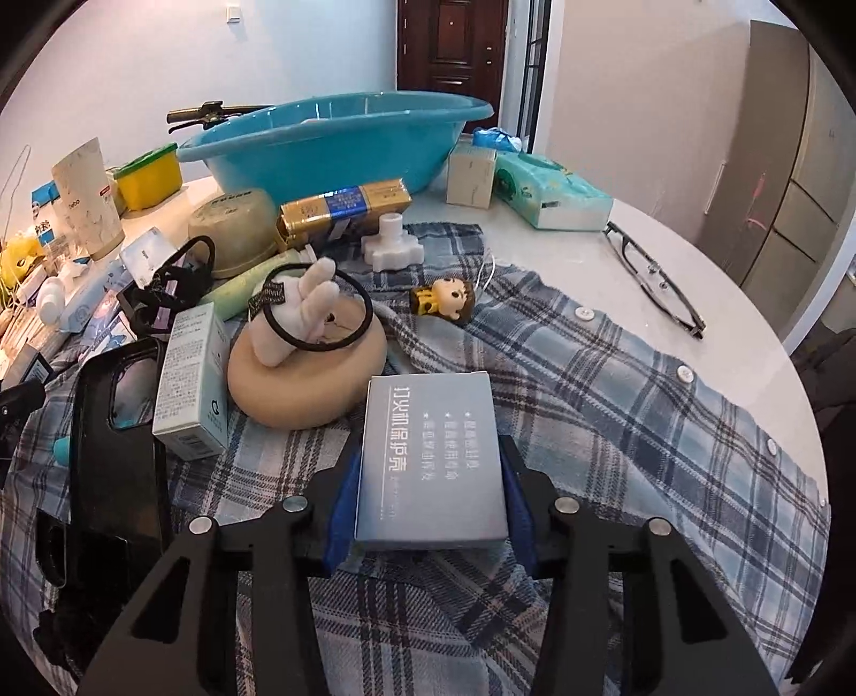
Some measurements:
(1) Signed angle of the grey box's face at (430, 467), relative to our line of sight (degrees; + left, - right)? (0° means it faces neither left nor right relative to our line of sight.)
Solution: 3
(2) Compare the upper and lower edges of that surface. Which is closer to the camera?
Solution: lower
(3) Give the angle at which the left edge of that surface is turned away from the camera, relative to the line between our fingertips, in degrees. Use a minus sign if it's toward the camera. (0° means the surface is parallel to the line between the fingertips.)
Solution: 4
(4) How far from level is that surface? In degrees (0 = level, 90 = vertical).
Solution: 7 deg
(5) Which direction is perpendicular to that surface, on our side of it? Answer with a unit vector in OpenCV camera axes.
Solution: x=-0.06, y=-0.66, z=-0.75
